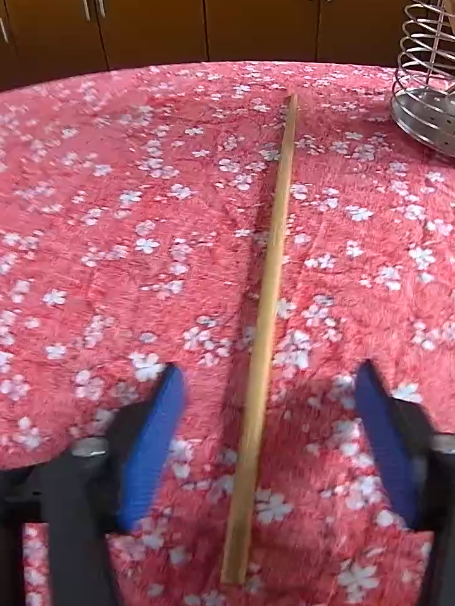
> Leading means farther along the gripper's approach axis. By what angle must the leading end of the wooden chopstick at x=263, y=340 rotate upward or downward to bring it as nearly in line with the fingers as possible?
turn it 37 deg down
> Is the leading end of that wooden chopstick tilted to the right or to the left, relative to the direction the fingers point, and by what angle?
7 deg right
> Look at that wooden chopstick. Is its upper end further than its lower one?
yes
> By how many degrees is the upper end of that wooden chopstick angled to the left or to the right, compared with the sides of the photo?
7 deg right
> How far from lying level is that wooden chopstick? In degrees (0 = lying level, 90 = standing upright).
0 deg
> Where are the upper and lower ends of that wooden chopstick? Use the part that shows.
x=294, y=92 and x=232, y=584
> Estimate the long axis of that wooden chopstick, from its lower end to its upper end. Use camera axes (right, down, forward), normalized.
[0.16, -0.83, 0.53]
